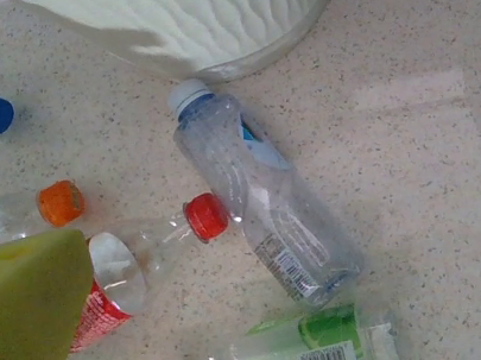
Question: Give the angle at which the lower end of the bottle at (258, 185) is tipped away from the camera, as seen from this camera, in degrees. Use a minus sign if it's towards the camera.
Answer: -14

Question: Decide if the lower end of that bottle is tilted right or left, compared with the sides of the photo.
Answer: right

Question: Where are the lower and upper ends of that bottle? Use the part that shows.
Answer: (339, 293) and (182, 84)

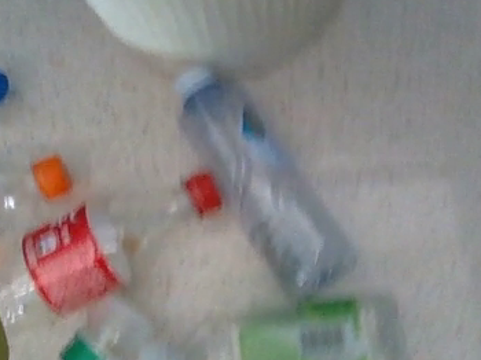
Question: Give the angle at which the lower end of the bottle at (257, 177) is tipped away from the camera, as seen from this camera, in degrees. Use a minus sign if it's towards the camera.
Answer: -22

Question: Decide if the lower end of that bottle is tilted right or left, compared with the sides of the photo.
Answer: right

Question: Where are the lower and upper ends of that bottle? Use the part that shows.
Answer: (329, 284) and (187, 71)

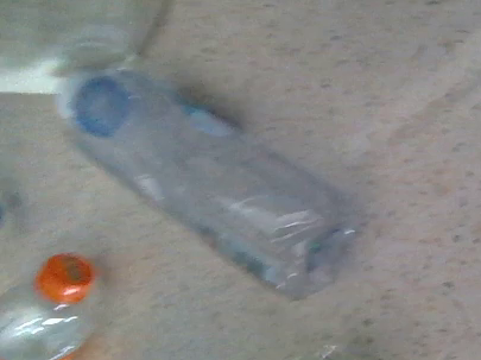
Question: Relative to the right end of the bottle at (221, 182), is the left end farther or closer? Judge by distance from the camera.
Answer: farther

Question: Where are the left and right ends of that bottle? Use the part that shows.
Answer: (70, 82) and (343, 263)

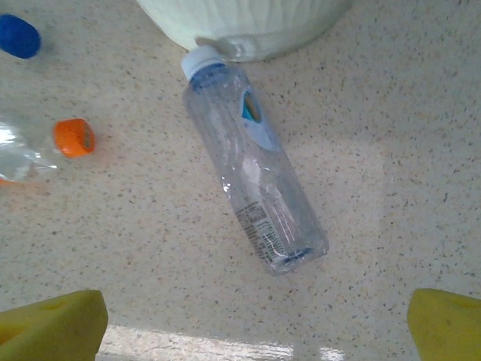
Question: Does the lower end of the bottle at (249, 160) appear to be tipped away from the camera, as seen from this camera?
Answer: no

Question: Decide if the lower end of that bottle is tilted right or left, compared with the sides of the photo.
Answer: right

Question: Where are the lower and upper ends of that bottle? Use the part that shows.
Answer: (300, 265) and (194, 49)

